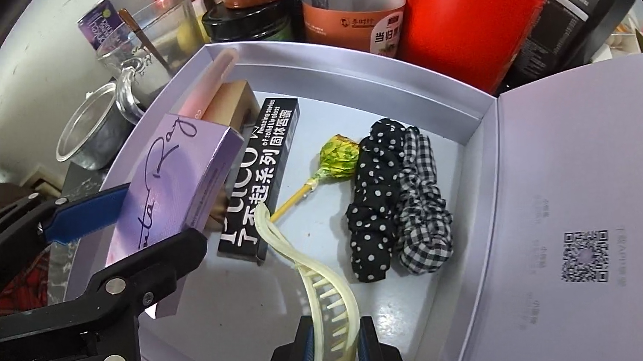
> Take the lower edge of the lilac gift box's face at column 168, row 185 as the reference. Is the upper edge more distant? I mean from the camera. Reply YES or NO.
YES
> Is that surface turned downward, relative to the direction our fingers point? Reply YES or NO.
NO
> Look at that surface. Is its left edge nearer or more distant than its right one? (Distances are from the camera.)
more distant
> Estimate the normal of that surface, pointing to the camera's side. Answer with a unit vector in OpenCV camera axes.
x=-0.18, y=-0.30, z=-0.93
